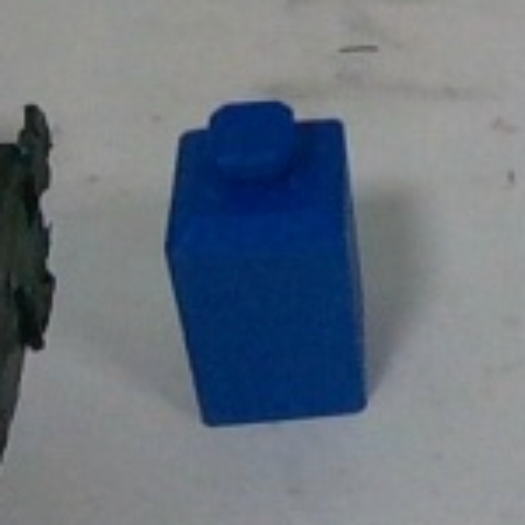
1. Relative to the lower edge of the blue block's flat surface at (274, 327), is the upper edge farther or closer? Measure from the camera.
closer
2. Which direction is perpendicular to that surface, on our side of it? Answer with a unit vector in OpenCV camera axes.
x=-0.01, y=0.74, z=-0.67
